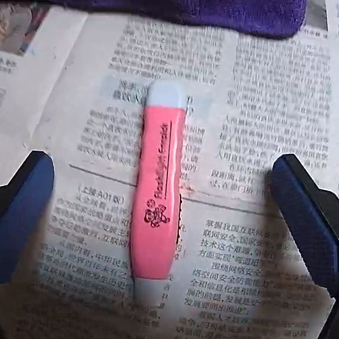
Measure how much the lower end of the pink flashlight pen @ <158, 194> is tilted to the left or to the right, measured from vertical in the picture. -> 5 deg left
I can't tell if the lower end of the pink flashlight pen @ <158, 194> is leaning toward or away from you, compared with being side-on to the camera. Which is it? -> toward
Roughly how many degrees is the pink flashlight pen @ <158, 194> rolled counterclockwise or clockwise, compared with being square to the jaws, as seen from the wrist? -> 6 deg CW
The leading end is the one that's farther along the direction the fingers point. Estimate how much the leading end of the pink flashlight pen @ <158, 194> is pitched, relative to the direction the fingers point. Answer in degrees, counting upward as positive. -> 46
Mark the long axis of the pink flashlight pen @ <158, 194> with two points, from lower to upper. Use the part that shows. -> <148, 306> and <167, 80>
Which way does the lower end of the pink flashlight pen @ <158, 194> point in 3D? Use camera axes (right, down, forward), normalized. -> x=-0.07, y=0.98, z=-0.21
